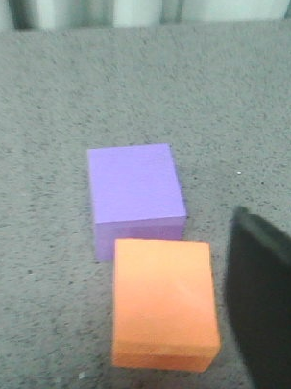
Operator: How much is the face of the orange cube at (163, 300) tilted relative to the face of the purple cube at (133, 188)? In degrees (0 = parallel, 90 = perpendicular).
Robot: 1 degree
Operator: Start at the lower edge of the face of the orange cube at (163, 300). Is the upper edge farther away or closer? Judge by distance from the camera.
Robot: farther away
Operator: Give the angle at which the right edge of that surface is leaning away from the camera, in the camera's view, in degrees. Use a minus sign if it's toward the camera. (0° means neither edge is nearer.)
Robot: 6
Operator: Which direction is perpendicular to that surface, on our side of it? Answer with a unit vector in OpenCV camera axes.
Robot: (0.07, -0.52, -0.85)
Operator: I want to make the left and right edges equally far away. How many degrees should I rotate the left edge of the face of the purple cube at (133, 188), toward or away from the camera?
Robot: turn it 3 degrees away from the camera
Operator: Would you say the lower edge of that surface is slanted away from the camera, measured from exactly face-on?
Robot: nope
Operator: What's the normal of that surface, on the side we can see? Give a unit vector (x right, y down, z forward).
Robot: (0.07, -0.51, -0.86)
